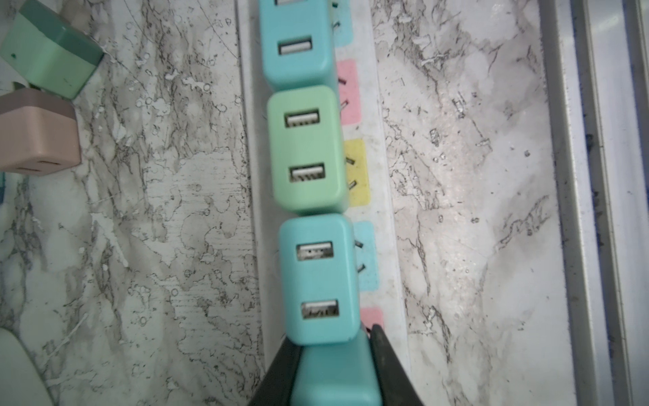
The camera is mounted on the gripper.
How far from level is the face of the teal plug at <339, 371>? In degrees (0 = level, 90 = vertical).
81 deg

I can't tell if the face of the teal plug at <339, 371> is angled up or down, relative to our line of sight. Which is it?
up

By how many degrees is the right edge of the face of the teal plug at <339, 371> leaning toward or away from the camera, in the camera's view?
1 deg toward the camera

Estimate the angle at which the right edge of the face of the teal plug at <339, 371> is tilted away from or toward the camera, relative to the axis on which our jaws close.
1 deg toward the camera

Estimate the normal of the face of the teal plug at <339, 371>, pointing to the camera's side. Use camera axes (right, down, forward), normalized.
x=-0.02, y=-1.00, z=-0.09

